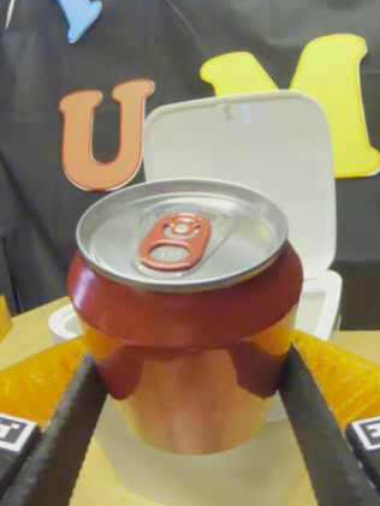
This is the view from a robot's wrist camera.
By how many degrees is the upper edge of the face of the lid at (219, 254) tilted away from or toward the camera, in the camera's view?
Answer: Away by 44 deg
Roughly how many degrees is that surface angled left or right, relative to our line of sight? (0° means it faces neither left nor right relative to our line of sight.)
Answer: 0 deg
